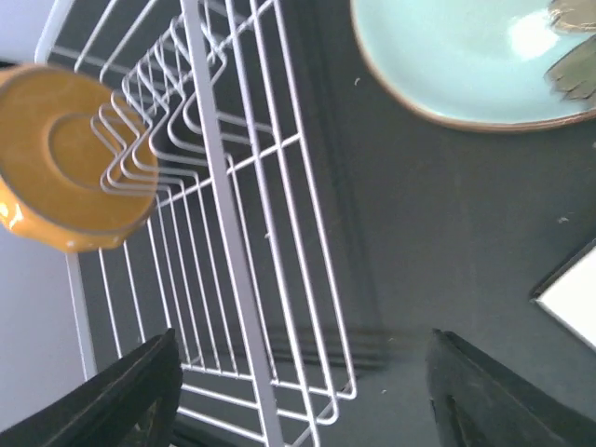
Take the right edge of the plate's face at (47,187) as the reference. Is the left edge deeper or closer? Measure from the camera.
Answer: closer
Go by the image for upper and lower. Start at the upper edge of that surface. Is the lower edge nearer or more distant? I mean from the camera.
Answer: nearer
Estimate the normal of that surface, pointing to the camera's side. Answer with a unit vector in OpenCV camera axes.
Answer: (0.76, -0.35, -0.55)
